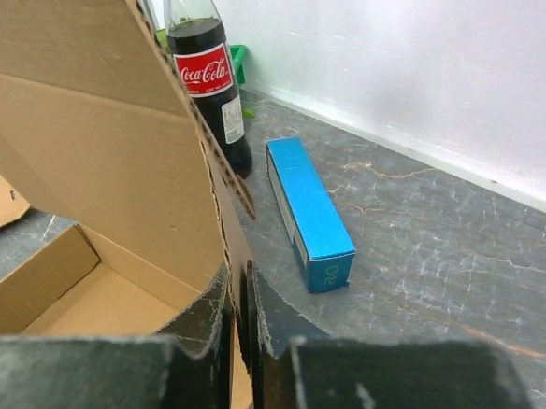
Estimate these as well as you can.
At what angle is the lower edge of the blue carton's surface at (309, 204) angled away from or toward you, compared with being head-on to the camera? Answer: 46° toward
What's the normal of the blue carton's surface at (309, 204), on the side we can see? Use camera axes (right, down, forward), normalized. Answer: [-0.09, -0.73, -0.68]
